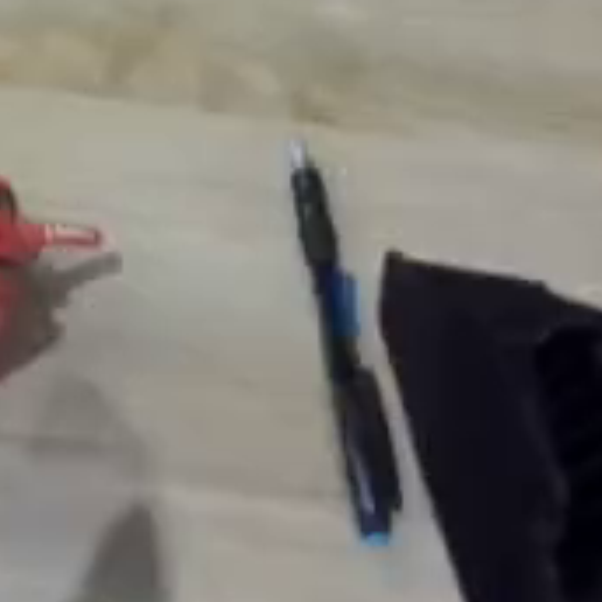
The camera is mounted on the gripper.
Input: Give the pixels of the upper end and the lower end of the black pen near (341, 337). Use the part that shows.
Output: (296, 141) and (388, 542)
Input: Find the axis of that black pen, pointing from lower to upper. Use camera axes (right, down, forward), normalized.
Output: x=-0.20, y=-0.94, z=0.29
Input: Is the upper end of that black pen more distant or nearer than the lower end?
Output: more distant
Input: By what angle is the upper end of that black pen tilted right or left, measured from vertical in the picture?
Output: 13° left
